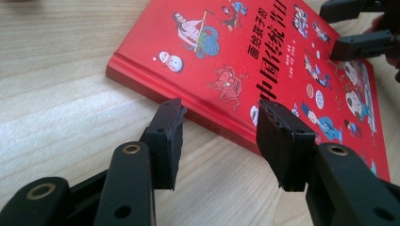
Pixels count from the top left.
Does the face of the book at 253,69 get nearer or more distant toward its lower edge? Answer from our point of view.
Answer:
nearer
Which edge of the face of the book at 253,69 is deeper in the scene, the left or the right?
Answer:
the right edge
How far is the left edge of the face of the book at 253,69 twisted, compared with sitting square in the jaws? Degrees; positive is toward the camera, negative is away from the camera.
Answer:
28
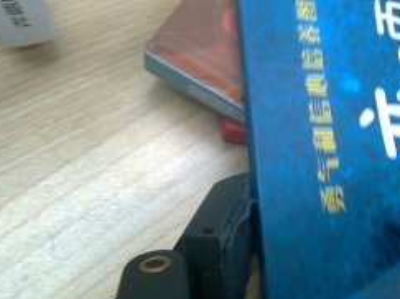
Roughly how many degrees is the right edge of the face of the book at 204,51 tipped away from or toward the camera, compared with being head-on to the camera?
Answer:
away from the camera by 6°
